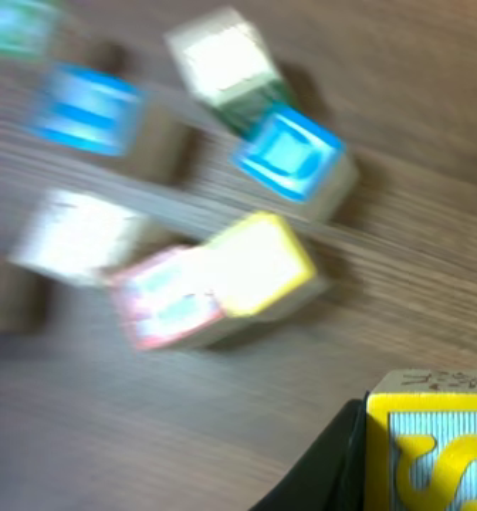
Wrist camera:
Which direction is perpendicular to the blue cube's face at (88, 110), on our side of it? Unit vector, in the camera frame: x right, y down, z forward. (-0.35, -0.11, -0.93)
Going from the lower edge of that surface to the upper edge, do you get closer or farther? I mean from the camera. Farther
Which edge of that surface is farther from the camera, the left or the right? The left edge
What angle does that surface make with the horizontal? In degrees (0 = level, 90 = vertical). 5°
